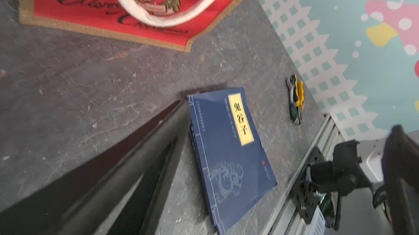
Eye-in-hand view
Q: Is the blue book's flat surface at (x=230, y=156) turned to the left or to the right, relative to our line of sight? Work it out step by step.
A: Normal (right, down, forward): x=0.56, y=-0.24, z=-0.80
Result: right
